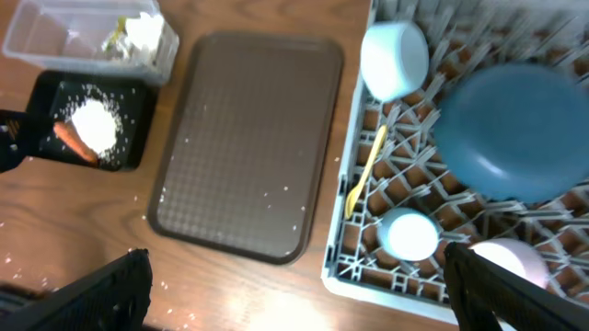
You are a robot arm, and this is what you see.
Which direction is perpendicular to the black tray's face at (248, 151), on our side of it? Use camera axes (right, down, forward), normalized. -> [-0.18, -0.19, -0.96]
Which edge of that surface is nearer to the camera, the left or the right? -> Right
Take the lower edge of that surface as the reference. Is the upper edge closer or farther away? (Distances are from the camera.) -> Farther away
